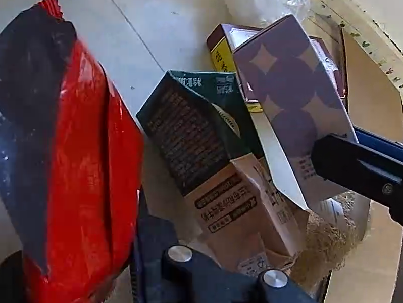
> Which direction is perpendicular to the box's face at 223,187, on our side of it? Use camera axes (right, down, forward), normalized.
x=-0.46, y=0.13, z=-0.88
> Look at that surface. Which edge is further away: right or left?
Left.
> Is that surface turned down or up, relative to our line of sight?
Down.
